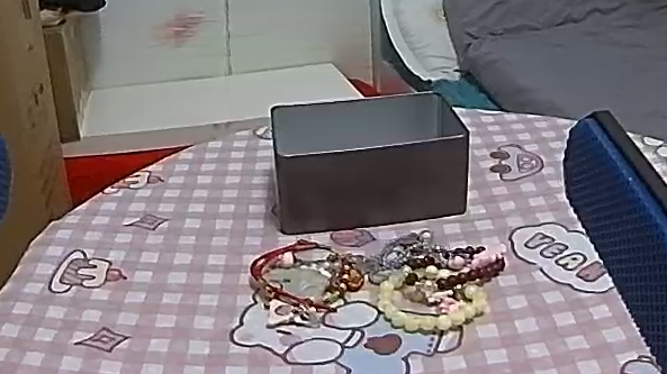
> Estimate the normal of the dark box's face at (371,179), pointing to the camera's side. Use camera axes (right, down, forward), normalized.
x=0.12, y=0.47, z=-0.88
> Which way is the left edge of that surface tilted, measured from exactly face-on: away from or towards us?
Towards.
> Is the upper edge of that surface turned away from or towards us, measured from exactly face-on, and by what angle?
Towards by 28°.
